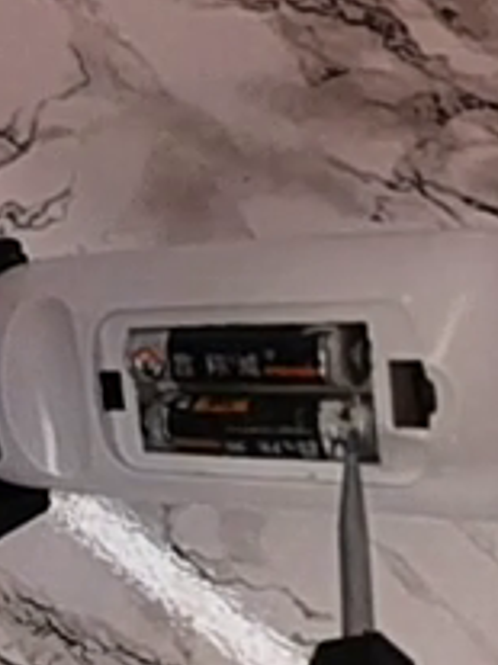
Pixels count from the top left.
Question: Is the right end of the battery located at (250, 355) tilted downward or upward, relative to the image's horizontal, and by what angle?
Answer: 0°

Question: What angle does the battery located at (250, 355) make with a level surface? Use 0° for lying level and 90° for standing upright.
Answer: 6°

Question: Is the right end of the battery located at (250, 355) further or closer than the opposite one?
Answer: Closer

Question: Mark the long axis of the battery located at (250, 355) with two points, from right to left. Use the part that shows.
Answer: (371, 356) and (130, 355)

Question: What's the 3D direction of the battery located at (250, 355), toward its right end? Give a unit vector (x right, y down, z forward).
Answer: (0.84, -0.01, -0.54)

